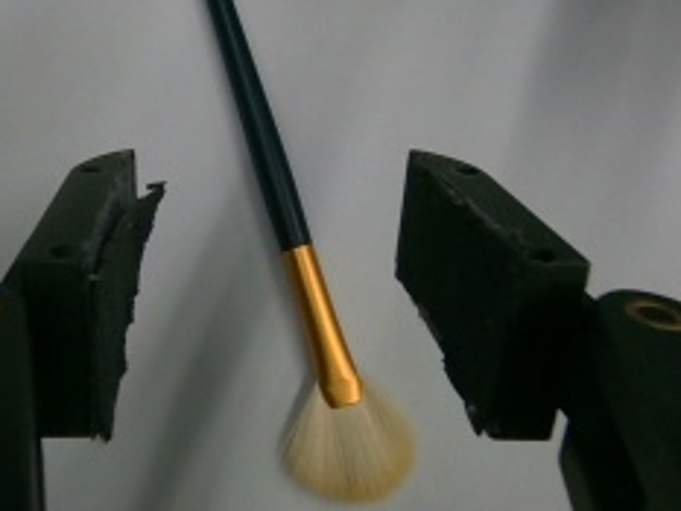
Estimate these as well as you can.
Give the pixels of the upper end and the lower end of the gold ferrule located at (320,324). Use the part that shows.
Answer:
(298,248) and (344,406)
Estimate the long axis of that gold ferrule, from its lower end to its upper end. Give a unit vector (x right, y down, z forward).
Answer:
[-0.28, -0.96, 0.02]
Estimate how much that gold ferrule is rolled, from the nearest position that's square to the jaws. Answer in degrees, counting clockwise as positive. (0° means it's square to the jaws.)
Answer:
-17
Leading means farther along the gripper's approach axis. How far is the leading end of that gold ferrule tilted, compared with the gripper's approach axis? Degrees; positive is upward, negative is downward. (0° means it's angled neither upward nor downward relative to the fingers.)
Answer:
59
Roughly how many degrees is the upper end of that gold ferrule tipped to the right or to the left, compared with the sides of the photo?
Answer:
To the left by 16°
